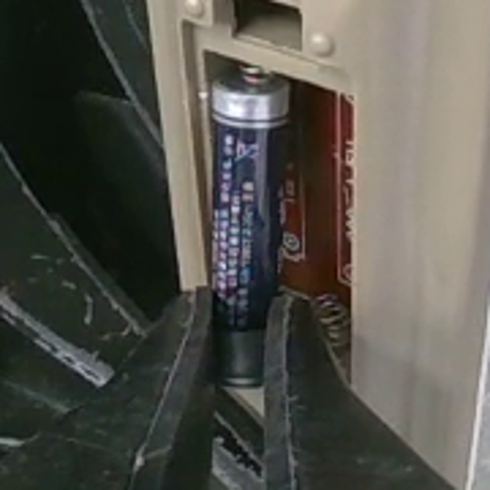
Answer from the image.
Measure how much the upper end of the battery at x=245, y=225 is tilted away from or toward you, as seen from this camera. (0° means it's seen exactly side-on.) 27 degrees toward.
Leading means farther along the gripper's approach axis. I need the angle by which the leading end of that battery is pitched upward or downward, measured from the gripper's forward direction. 64 degrees up.
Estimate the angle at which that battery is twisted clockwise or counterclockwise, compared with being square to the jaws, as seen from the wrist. 4 degrees CW.
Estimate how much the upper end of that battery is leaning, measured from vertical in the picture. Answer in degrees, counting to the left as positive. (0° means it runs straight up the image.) -3
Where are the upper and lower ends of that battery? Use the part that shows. x=254, y=66 and x=236, y=385
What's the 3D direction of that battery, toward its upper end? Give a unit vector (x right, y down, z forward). x=0.05, y=-0.89, z=-0.46
